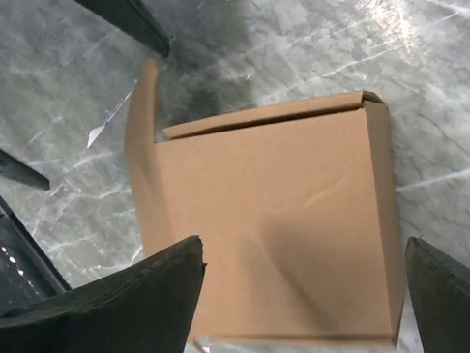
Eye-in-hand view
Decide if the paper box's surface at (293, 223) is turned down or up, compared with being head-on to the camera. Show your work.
Normal (right, down, forward): (-0.45, 0.13, -0.88)
Result: down
